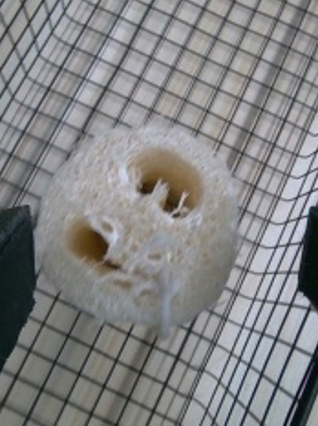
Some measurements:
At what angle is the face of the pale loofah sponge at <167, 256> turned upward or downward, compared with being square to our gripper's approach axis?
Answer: Upward by 36 degrees.
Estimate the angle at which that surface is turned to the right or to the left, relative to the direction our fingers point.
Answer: To the left by 7 degrees.
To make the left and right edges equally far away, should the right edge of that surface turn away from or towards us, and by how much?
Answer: Turn it away from us by 1 degree.
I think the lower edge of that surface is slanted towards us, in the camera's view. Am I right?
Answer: Yes.
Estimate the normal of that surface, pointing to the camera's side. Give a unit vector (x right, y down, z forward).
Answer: [-0.03, -0.30, -0.95]
